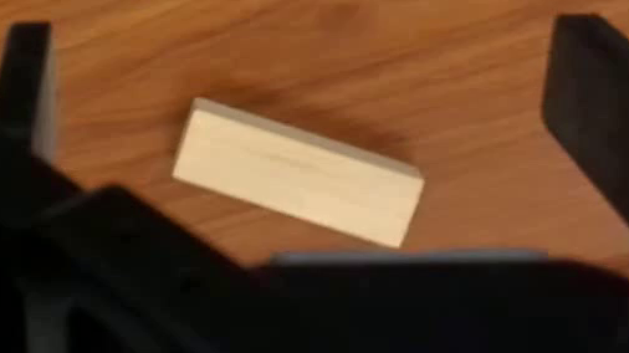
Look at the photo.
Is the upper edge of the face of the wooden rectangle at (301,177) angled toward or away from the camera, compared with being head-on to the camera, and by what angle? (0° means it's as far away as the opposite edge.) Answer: 23 degrees toward
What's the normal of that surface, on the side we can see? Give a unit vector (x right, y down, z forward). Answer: (0.08, 0.39, -0.92)
